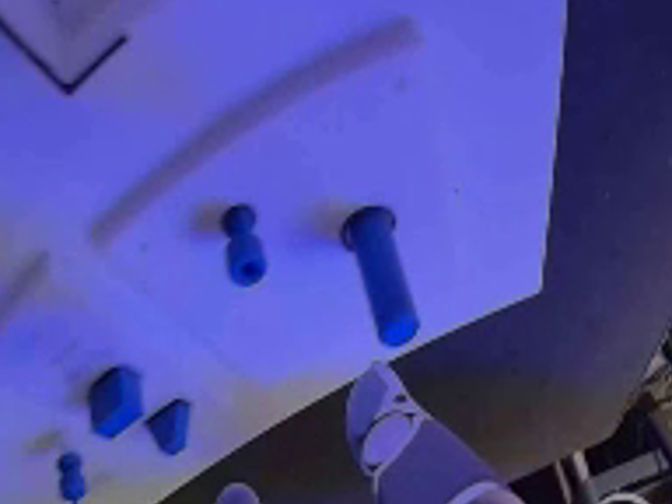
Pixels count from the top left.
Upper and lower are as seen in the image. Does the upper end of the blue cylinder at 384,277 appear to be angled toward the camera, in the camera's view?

No.

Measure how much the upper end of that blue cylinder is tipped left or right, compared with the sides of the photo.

Left by 16°.

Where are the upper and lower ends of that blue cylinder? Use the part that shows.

363,209 and 403,345

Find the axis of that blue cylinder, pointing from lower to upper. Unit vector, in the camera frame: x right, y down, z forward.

(-0.25, -0.77, 0.59)

